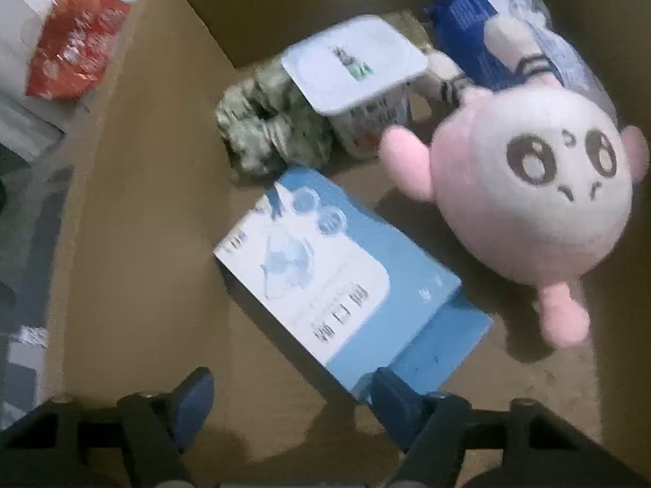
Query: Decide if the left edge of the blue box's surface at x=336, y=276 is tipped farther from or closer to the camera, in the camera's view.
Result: farther
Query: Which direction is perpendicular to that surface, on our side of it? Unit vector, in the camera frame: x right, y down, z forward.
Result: (-0.27, -0.37, -0.89)
